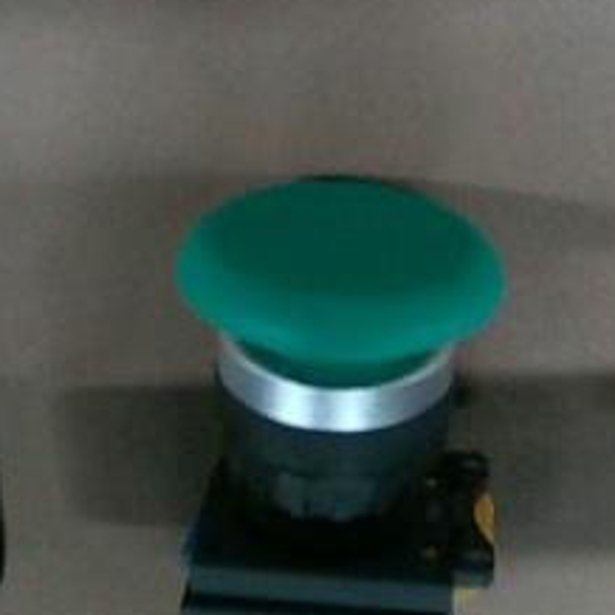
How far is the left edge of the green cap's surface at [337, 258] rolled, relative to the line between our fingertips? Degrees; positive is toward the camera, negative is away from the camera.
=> 4
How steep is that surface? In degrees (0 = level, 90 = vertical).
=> 76°.
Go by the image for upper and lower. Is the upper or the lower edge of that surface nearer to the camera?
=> The lower edge.
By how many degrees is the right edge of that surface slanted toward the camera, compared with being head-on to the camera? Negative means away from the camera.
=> -4
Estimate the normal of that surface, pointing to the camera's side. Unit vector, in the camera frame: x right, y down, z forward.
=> (0.03, -0.78, -0.63)
